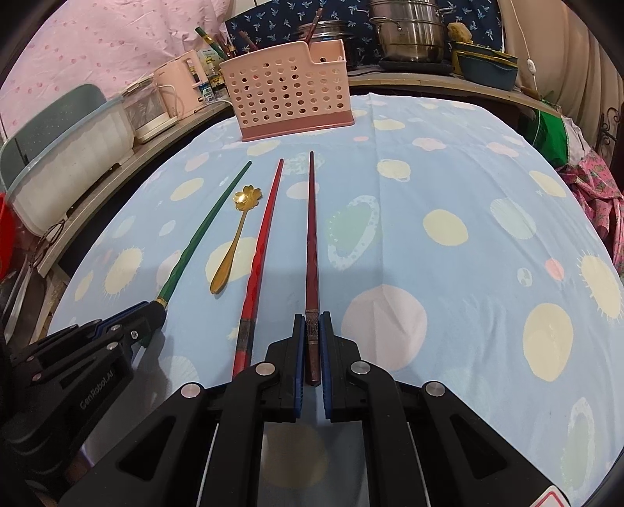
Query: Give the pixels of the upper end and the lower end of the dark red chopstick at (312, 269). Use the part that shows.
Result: (311, 151) and (313, 385)
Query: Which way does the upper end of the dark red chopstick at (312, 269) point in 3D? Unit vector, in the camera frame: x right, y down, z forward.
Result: [0.00, -0.71, 0.70]
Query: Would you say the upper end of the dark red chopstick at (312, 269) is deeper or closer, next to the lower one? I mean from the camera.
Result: Deeper.
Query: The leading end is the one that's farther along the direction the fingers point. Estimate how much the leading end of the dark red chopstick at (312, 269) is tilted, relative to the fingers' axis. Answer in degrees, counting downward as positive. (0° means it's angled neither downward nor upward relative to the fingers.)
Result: -32
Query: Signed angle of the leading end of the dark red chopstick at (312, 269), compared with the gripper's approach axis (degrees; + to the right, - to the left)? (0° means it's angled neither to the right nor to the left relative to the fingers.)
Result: -1
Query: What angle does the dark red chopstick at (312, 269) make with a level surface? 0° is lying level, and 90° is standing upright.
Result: 2°.
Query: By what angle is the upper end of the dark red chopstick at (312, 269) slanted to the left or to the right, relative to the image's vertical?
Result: 0°.
